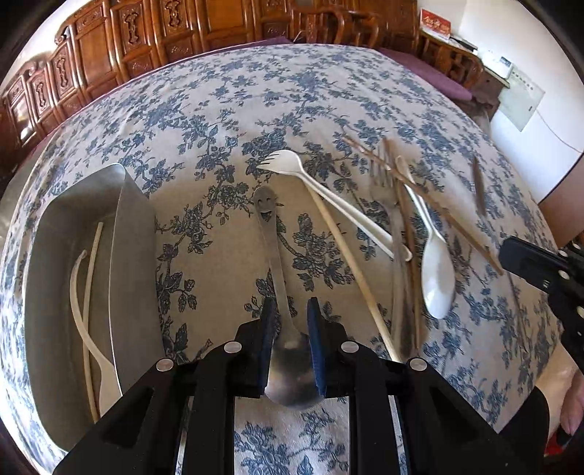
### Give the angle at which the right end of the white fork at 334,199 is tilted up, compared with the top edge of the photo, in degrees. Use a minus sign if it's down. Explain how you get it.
Ends: right 397,253; left 269,150
Result: -39

